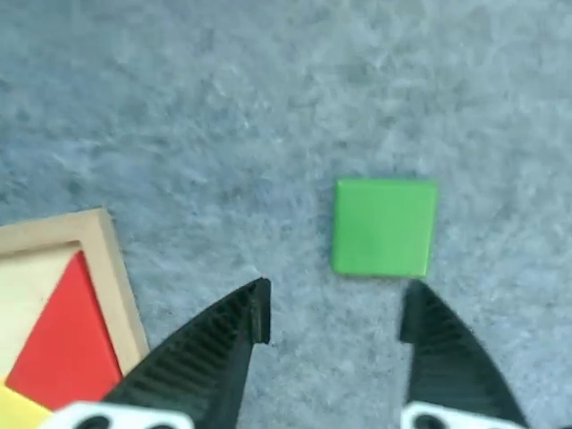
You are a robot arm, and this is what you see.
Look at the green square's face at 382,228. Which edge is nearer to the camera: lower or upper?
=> The upper edge
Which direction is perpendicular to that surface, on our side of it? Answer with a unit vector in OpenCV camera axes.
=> x=-0.10, y=0.17, z=-0.98
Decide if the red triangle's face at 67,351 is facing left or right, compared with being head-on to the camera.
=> Left
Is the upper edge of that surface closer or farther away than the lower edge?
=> Closer
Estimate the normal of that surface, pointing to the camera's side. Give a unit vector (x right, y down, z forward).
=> x=-0.10, y=0.20, z=-0.98
